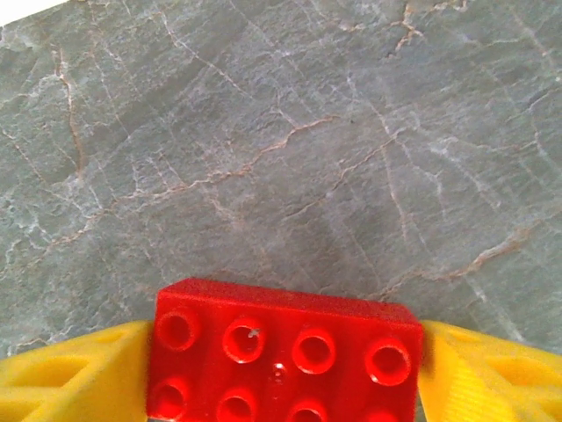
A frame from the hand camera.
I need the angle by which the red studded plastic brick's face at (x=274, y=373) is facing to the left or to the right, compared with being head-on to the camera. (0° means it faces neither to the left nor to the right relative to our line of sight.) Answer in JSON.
{"direction": "left", "degrees": 7}

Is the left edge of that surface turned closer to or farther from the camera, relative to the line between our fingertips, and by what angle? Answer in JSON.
{"direction": "farther", "degrees": 5}

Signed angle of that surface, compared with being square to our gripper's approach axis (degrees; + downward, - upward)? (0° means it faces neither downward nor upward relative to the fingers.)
-31

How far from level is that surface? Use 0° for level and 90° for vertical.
4 deg

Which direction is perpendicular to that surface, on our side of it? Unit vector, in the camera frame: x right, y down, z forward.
[-0.11, -0.08, -0.99]

